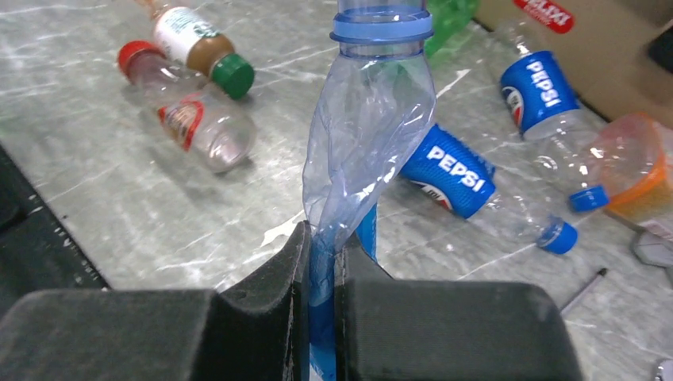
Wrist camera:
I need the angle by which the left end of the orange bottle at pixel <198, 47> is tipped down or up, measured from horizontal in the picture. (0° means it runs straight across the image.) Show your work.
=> Ends: left <135, 1>; right <251, 85>
Result: up by 36 degrees
